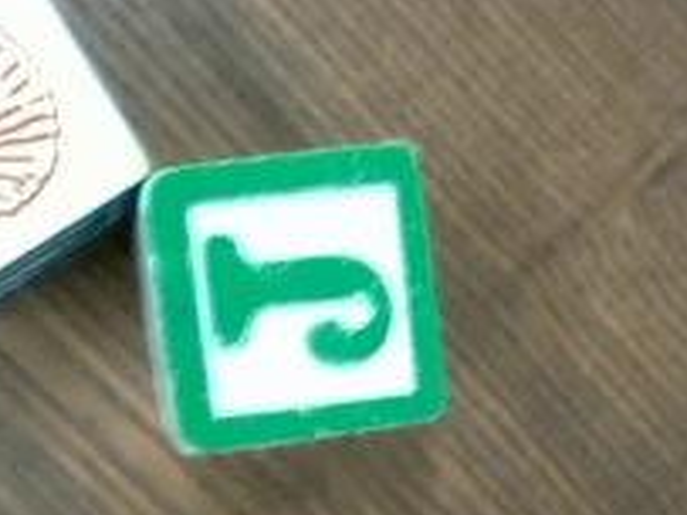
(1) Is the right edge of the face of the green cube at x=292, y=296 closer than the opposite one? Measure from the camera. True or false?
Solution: False.
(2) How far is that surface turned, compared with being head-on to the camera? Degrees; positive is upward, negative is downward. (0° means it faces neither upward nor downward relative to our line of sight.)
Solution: 2
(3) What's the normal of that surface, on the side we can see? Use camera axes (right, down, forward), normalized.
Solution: (0.19, -0.07, -0.98)
